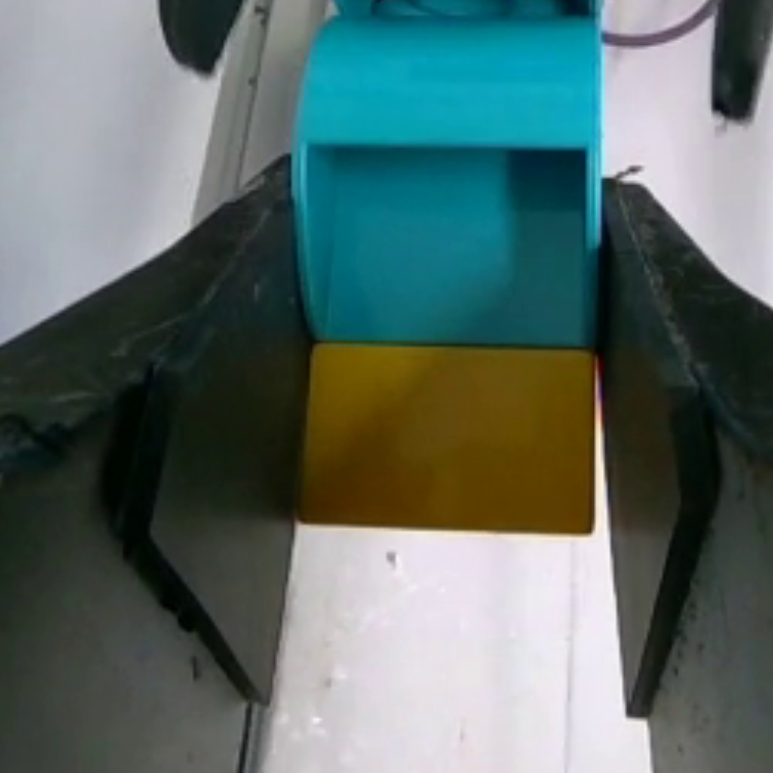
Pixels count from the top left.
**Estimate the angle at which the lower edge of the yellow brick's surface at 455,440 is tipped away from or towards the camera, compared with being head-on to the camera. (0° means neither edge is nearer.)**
7 degrees away from the camera

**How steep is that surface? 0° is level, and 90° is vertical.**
44 degrees

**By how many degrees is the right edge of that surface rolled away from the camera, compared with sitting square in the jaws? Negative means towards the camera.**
-4

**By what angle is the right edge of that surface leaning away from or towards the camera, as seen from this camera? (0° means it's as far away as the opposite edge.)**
7 degrees towards the camera

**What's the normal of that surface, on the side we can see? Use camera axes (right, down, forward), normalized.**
(-0.17, 0.08, -0.98)

